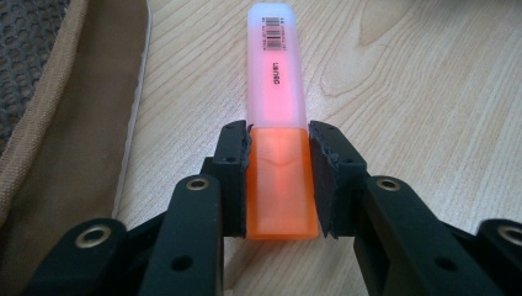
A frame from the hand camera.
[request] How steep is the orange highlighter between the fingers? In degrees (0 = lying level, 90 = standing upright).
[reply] 1 degree
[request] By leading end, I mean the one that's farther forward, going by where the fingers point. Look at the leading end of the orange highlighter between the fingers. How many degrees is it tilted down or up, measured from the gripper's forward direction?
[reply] Up by 46 degrees
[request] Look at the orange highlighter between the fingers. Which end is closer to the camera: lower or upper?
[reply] Lower
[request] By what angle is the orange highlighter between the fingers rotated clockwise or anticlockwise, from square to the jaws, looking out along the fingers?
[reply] Anticlockwise by 2 degrees
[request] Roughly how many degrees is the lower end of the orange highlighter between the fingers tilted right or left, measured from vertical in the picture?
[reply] Right by 3 degrees
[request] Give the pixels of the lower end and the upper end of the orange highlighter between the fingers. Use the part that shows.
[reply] (x=284, y=239) and (x=270, y=2)
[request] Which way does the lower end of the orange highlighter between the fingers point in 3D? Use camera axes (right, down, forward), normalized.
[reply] (0.02, 0.90, -0.44)
